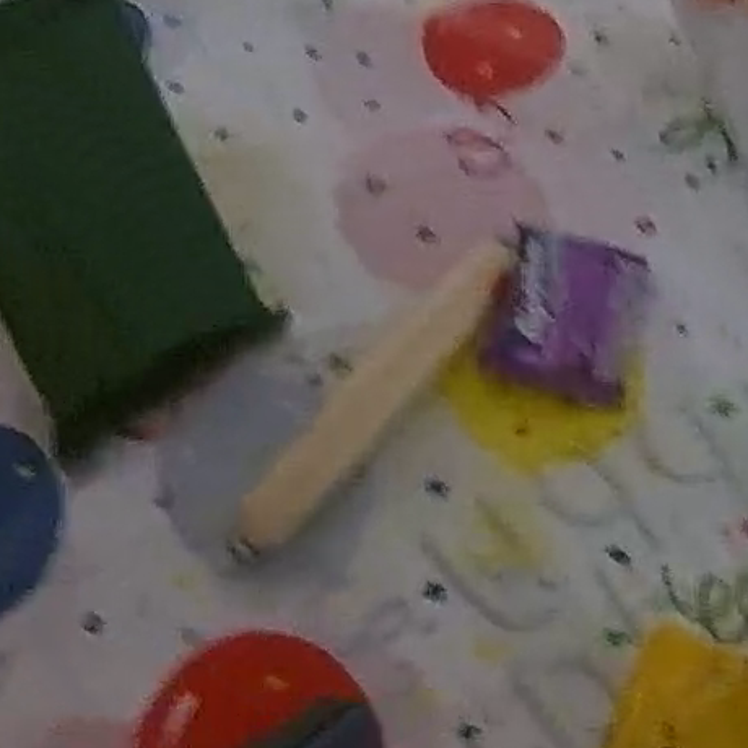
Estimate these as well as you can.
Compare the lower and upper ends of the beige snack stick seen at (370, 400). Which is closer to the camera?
the lower end
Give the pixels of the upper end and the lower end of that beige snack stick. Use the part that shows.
(507, 246) and (238, 557)
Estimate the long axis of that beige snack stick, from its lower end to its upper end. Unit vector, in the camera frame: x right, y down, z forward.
[0.59, -0.66, 0.47]
